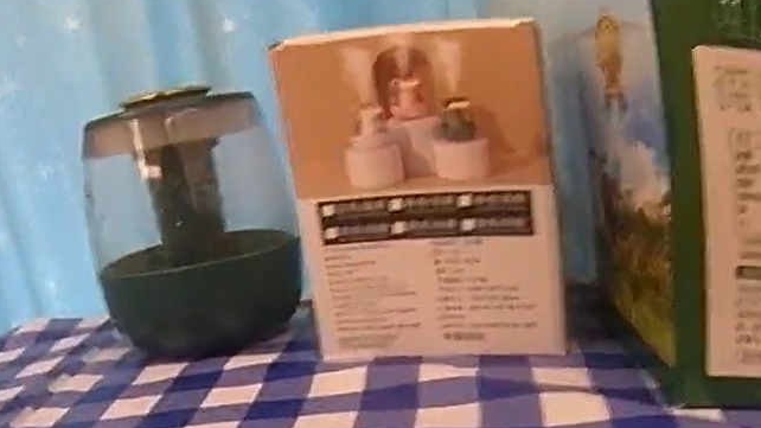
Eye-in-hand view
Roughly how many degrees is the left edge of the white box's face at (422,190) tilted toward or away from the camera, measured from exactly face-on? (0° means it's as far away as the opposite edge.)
Away by 7°.
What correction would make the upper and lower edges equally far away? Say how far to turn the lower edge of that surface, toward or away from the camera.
Turn it toward the camera by 6°.
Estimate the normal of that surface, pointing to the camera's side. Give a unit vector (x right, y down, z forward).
(-0.16, 0.13, -0.98)
